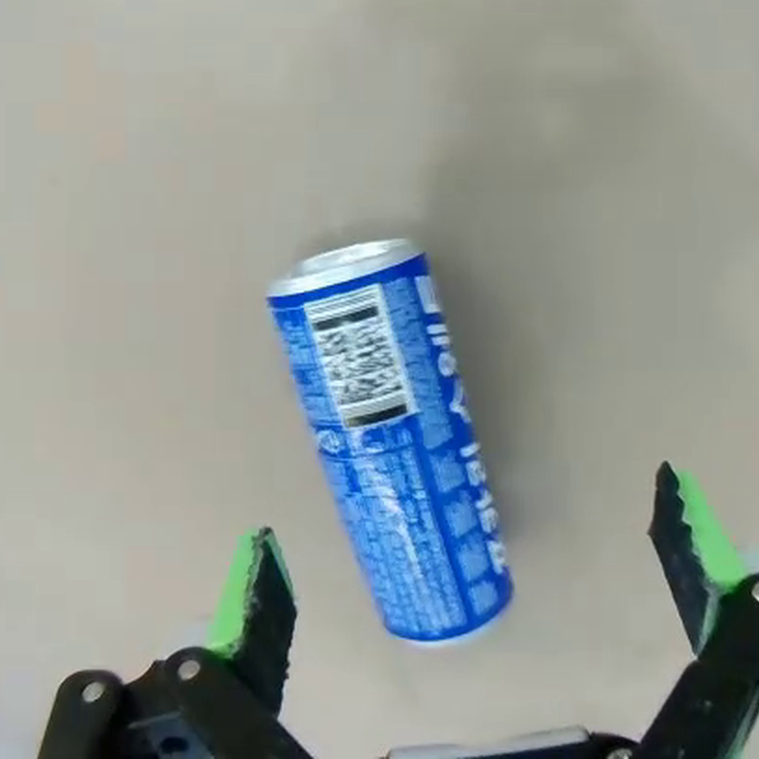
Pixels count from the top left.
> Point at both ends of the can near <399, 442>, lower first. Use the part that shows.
<451, 640> and <351, 244>
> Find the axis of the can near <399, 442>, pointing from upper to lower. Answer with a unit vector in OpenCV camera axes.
(0.23, 0.94, 0.25)
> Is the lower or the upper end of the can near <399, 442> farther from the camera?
Lower
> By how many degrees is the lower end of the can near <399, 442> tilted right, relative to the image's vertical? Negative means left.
14
